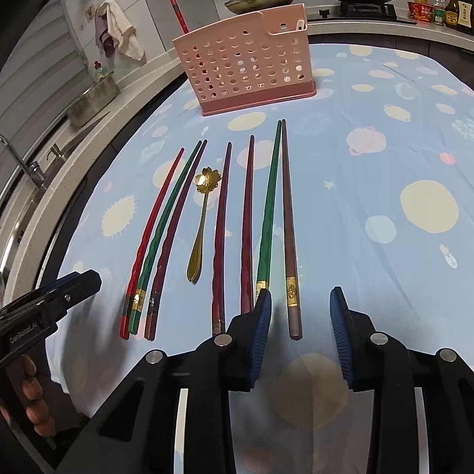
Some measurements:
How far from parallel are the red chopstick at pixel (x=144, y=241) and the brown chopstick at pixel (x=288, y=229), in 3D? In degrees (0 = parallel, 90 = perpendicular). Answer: 3°
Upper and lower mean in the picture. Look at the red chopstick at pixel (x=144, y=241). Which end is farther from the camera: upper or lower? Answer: the upper end
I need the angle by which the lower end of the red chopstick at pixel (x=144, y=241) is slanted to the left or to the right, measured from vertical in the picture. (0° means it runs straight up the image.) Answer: to the left by 18°
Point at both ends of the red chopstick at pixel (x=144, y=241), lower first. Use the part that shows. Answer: (x=122, y=338) and (x=183, y=148)
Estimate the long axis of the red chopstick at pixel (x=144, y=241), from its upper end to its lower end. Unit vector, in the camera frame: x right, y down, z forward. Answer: [-0.13, 0.85, -0.50]
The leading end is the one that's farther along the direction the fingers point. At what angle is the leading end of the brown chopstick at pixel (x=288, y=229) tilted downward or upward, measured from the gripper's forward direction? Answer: upward by 44°
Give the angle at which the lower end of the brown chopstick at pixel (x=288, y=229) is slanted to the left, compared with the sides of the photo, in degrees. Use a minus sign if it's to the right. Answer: -3
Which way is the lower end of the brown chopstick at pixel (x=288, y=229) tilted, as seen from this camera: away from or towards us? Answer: towards us
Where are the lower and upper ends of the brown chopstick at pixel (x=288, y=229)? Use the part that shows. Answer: (x=295, y=340) and (x=284, y=119)
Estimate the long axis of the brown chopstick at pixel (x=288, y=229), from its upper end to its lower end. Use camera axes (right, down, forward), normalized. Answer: [-0.07, 0.85, -0.52]
